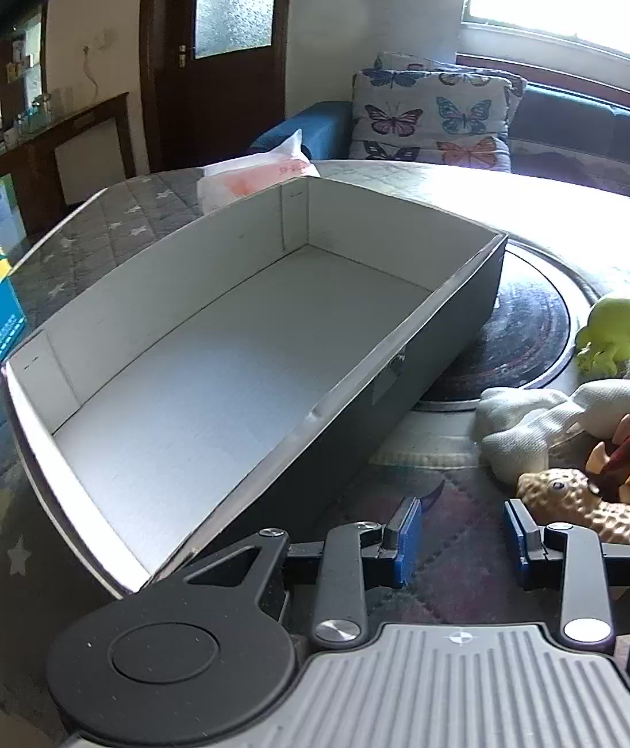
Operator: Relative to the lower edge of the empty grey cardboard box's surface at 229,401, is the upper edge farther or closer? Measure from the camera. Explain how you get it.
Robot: Normal (right, down, forward): [-0.11, -0.69, -0.71]
Result: Farther
